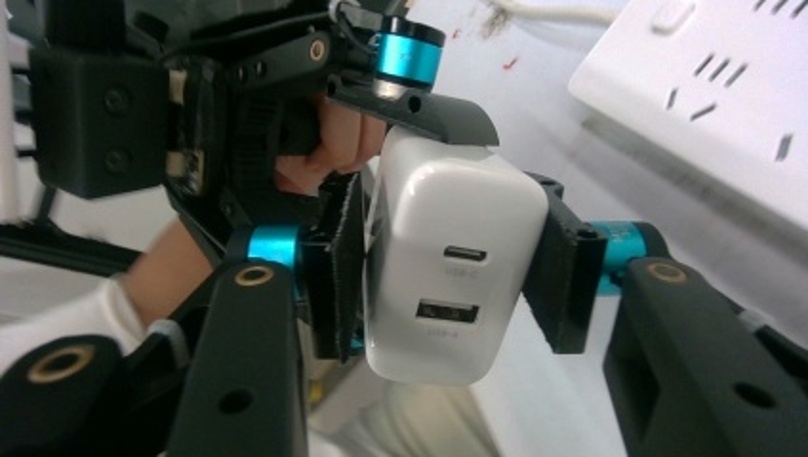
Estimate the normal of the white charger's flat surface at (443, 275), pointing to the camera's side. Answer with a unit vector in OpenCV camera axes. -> x=-0.05, y=0.38, z=-0.92
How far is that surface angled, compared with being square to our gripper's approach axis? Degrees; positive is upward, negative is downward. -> -5
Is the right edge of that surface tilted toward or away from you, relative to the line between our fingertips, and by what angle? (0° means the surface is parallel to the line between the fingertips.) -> Toward by 3°
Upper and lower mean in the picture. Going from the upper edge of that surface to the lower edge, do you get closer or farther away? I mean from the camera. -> Farther away
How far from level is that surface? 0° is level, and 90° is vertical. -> 66°
